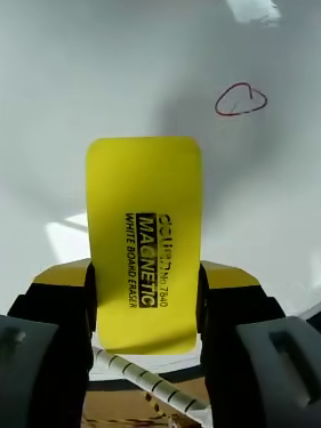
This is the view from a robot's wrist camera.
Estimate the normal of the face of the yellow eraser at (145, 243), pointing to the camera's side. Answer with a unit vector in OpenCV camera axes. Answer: x=0.06, y=0.13, z=-0.99
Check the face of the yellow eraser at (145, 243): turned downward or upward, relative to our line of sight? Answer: down
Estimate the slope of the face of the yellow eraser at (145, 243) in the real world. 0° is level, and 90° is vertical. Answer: 6°
